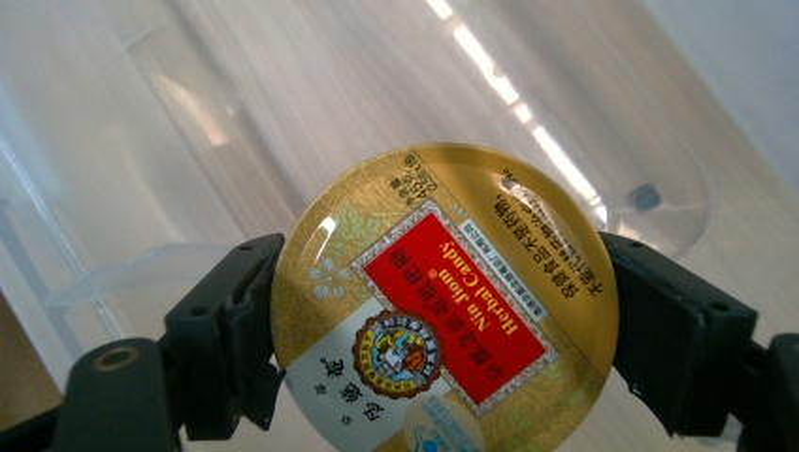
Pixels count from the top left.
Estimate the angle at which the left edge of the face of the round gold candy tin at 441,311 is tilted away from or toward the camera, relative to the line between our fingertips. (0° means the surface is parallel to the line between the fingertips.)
1° away from the camera
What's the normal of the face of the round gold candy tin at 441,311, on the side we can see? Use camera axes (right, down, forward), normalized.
(-0.01, -0.03, -1.00)
